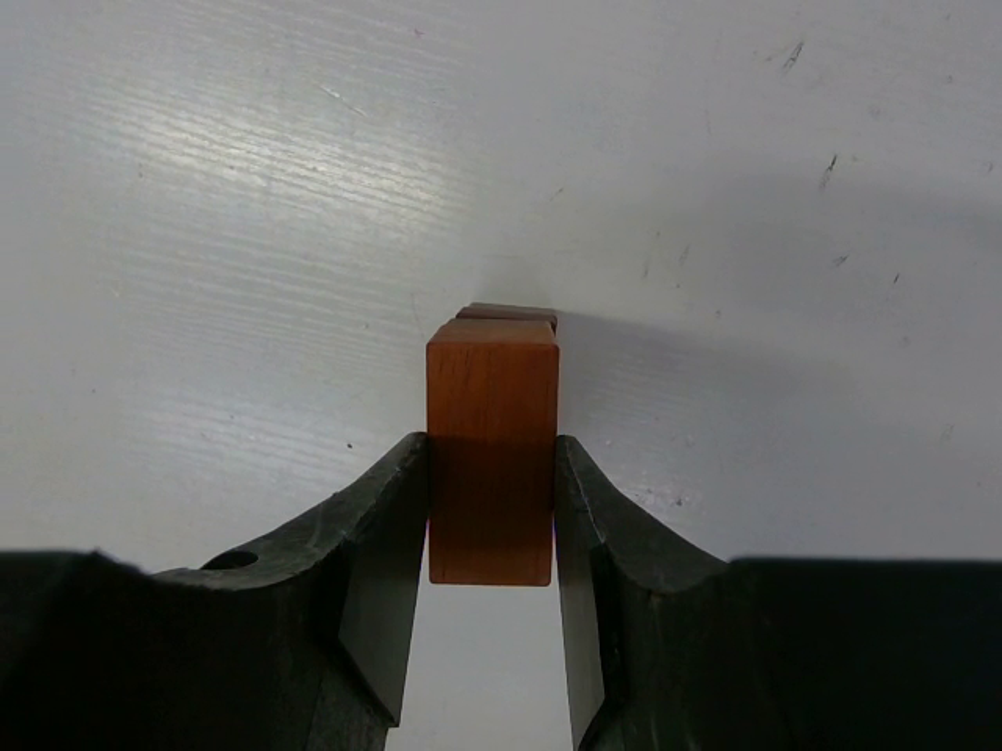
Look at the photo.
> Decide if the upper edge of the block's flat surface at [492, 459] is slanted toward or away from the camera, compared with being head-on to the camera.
toward the camera
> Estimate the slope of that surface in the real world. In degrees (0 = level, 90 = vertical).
3°
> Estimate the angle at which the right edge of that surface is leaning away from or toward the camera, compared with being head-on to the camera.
toward the camera by 2°
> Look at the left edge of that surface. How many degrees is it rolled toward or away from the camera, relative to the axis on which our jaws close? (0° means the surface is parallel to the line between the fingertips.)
toward the camera by 1°
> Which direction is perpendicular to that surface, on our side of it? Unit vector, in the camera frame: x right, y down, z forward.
[-0.02, 0.20, -0.98]
